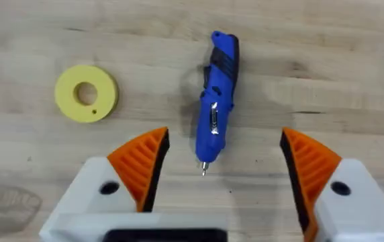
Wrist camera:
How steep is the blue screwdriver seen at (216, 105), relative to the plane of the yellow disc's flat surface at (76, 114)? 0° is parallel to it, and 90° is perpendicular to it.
2°.
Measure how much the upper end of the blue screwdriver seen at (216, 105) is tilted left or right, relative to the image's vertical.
Right by 10°.
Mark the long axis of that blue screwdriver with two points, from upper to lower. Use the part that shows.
(229, 33) and (204, 175)
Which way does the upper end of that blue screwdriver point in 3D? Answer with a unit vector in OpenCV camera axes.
[0.16, -0.98, -0.10]
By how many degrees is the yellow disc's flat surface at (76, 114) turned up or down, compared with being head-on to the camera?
Down by 7°.
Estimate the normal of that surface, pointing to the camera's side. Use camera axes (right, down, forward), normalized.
[-0.01, 0.13, -0.99]
